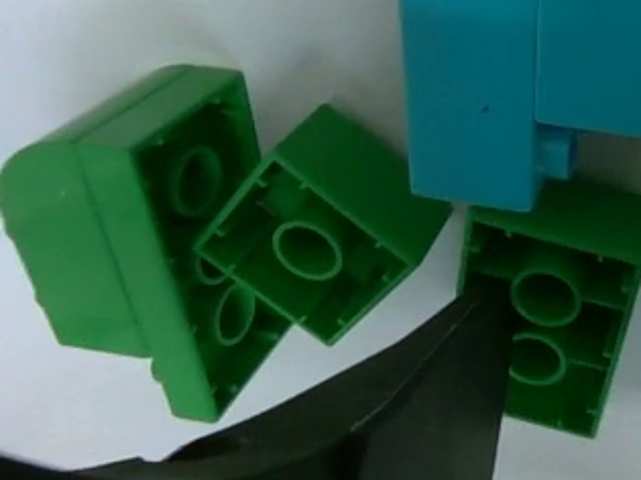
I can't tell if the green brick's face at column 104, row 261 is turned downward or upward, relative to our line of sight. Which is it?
down

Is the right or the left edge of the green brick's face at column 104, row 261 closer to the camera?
right

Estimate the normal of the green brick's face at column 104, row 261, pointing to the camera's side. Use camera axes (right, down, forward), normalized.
(-0.41, 0.57, -0.71)

